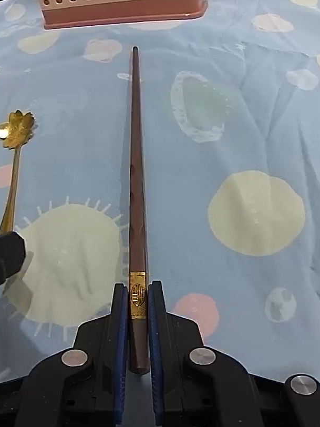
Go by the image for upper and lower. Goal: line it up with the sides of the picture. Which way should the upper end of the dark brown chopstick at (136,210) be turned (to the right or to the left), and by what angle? turn it right by 1 degree
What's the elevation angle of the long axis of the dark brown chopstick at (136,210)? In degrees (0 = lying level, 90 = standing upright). 3 degrees
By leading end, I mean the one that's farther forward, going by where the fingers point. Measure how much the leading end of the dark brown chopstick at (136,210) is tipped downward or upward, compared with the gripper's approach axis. up by 38 degrees
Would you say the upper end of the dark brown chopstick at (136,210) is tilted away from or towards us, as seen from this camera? away
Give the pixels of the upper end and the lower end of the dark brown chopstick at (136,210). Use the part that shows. (135,46) and (139,374)
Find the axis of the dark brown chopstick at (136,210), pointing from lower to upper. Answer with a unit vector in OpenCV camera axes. (-0.05, -0.79, 0.61)
